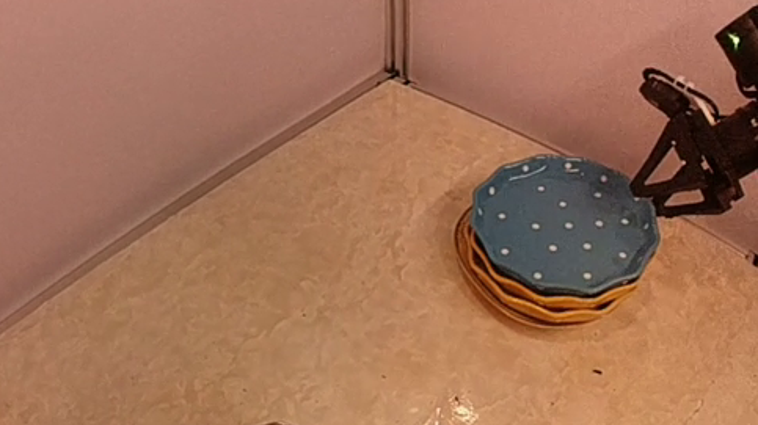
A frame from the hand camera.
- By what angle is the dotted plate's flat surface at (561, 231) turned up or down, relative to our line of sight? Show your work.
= Normal (right, down, forward): (-0.10, -0.74, -0.67)
Result: 46 degrees up.
